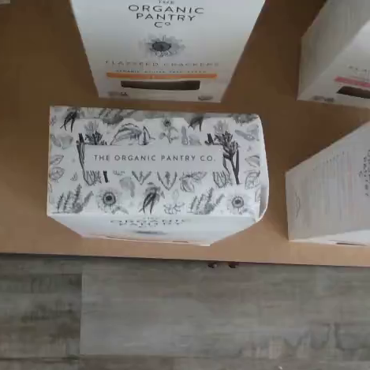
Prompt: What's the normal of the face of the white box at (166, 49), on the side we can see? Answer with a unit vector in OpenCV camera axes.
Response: x=-0.02, y=0.98, z=-0.19

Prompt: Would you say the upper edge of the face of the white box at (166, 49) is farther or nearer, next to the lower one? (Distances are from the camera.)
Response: Nearer

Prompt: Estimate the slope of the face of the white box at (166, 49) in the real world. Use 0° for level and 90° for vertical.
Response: 89 degrees

